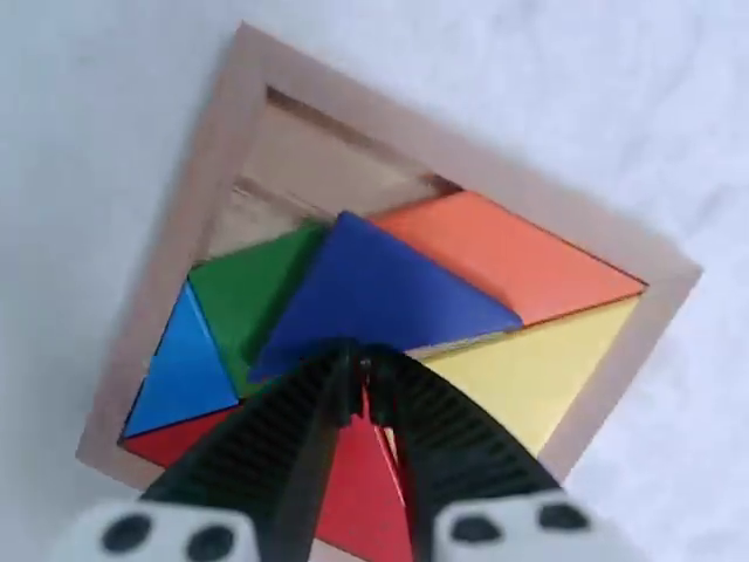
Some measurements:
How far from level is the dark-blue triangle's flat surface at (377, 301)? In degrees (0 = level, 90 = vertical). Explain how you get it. Normal (right, down, forward): (-0.07, 0.25, -0.97)
Up: (-0.06, 0.25, -0.97)
Result: 0°
